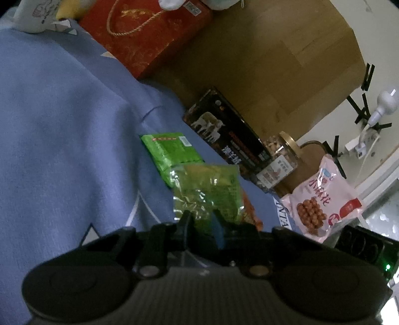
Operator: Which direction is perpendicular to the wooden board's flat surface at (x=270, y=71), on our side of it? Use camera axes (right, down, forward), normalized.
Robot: (-0.05, 0.51, -0.86)
